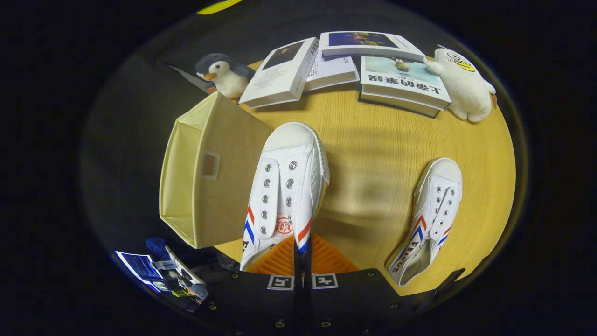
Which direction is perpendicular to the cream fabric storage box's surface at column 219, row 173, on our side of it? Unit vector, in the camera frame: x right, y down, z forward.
x=0.94, y=0.01, z=-0.35

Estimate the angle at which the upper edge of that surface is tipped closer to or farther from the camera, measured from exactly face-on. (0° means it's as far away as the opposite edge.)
2 deg closer.

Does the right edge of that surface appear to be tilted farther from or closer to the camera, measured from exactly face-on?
Farther.

